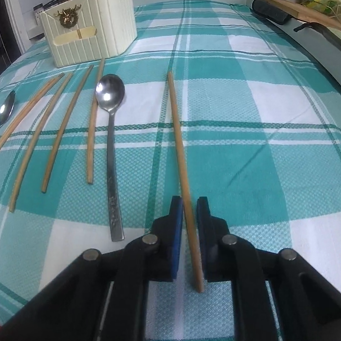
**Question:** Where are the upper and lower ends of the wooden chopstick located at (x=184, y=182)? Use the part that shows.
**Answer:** (x=169, y=71) and (x=201, y=292)

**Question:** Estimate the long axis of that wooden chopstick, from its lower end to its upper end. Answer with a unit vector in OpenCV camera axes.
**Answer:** [-0.08, -0.83, 0.55]

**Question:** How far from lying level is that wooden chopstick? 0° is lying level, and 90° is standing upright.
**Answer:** 1 deg

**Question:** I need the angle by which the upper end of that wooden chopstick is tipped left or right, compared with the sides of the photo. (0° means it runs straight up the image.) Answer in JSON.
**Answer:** {"direction": "left", "degrees": 8}

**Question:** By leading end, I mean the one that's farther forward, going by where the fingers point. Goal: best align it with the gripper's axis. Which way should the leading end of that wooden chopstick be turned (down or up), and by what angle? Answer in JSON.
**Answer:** {"turn": "down", "degrees": 36}

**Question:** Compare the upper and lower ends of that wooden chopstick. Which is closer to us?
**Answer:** lower

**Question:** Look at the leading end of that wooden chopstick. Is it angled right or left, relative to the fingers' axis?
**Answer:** left

